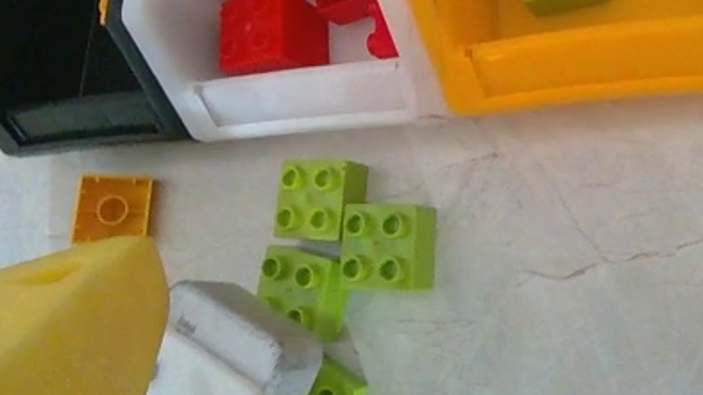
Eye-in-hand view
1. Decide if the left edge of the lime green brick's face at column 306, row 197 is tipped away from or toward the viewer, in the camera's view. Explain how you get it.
Normal (right, down, forward): [-0.48, -0.11, -0.87]
Result: Away from the viewer
